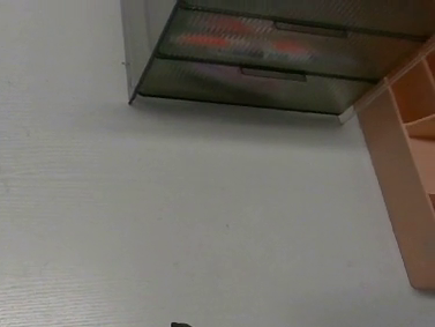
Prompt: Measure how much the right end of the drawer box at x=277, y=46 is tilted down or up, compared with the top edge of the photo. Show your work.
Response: Ends: right x=413, y=62; left x=162, y=31
Result: 7 degrees down.

